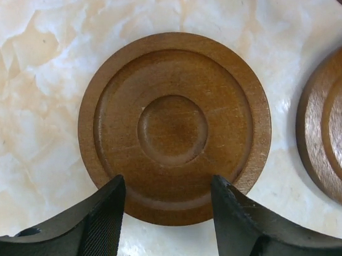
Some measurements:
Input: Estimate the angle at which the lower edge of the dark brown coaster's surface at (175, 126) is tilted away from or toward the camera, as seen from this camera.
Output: toward by 1 deg
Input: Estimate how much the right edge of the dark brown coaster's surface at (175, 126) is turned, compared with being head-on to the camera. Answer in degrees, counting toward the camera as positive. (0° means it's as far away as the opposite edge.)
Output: 3
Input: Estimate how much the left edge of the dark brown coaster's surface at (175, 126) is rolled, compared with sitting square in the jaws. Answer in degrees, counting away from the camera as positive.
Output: 4
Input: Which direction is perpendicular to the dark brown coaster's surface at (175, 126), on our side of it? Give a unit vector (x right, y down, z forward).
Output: [-0.06, -0.02, -1.00]
